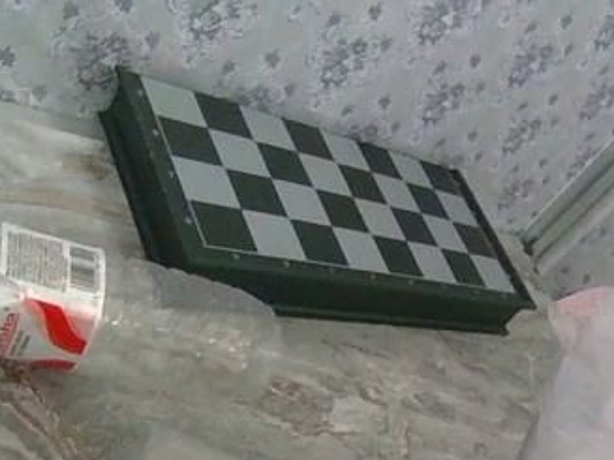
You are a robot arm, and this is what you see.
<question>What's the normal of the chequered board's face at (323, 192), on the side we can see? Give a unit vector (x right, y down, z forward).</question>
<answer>x=0.50, y=-0.68, z=-0.54</answer>
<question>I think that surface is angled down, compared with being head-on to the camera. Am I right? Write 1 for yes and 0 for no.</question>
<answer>0</answer>
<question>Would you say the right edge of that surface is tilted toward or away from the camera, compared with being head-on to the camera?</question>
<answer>away from the camera</answer>
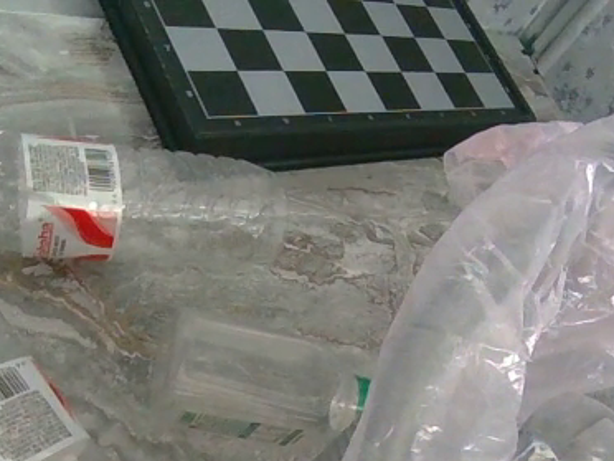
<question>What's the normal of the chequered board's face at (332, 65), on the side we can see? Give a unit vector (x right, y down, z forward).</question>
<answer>x=0.40, y=-0.57, z=-0.72</answer>
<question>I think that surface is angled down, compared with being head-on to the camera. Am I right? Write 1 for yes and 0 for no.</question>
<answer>0</answer>
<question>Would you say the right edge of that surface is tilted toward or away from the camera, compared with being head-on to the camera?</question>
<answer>away from the camera</answer>
